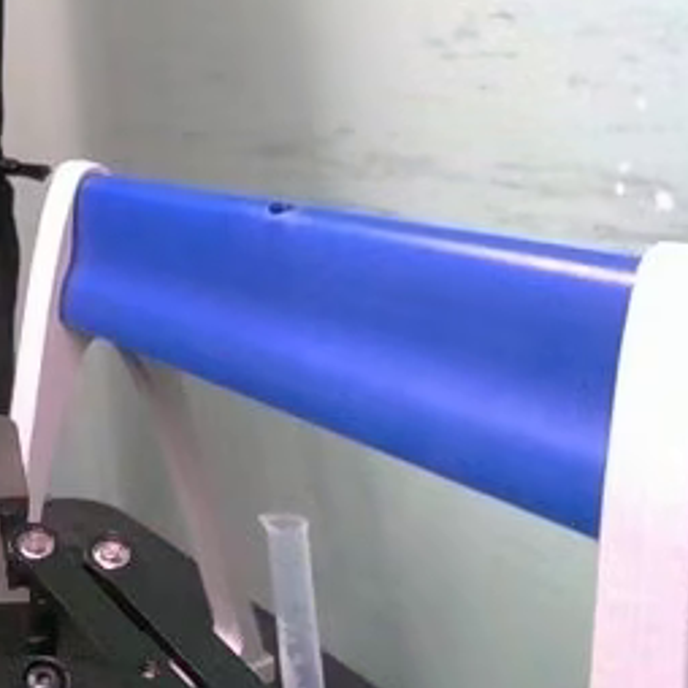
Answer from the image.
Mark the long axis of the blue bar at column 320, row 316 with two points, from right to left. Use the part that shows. column 628, row 417 and column 67, row 233
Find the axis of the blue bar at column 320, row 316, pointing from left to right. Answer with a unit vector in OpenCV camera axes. [0.68, 0.22, -0.70]
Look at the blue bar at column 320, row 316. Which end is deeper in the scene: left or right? The left end.
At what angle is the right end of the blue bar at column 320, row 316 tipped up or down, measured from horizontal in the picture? Down by 18°.
